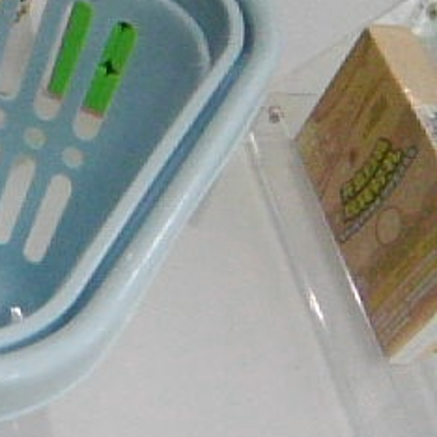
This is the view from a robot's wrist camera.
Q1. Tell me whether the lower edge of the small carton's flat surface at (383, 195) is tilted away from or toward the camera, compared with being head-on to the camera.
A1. Toward.

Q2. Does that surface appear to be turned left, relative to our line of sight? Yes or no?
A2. Yes.

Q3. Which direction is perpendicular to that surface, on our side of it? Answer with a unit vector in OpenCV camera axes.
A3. x=-0.88, y=-0.08, z=-0.47

